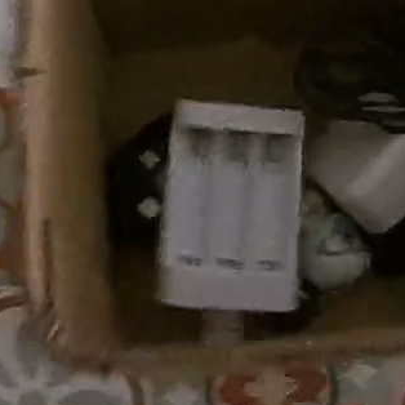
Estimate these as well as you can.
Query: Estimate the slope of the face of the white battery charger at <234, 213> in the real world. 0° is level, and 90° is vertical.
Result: 5 deg
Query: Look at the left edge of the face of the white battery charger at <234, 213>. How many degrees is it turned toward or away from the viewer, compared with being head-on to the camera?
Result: toward the viewer by 4 deg
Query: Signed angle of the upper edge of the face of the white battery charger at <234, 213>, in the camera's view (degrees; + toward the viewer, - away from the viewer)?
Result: -11
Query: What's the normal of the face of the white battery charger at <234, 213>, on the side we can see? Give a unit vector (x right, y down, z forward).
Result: (0.04, -0.20, -0.98)
